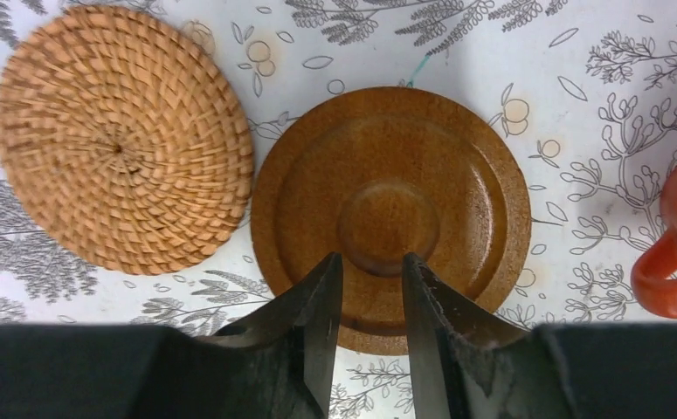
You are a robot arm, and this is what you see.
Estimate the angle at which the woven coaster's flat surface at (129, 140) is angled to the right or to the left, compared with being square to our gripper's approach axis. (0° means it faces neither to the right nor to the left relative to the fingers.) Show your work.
Normal (right, down, forward): (-0.16, 0.25, -0.96)
Fingers: (0.06, -0.76, 0.65)
Result: left by 5°
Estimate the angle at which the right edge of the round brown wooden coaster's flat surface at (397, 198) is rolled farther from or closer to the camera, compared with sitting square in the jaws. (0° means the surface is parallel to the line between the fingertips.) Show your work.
Normal (right, down, forward): (-0.18, 0.26, -0.95)
Line between the fingertips: (0.99, -0.01, -0.10)
Result: closer by 5°
